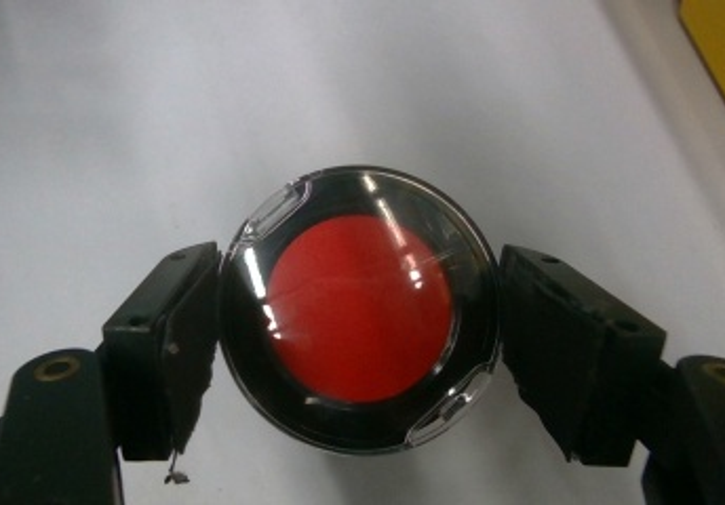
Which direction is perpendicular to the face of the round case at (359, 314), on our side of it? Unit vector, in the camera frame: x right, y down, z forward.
x=0.06, y=-0.13, z=-0.99
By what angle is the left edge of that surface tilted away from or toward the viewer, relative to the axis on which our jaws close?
3° away
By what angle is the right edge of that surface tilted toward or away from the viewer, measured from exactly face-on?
3° away
